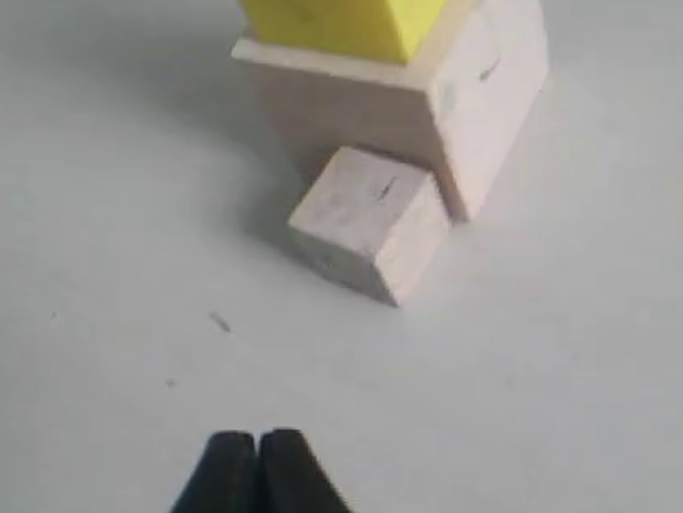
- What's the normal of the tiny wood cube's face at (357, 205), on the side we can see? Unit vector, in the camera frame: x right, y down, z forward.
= [-0.29, -0.50, -0.81]
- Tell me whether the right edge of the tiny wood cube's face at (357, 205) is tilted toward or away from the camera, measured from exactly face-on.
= toward the camera
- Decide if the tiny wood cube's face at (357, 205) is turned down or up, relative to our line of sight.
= up
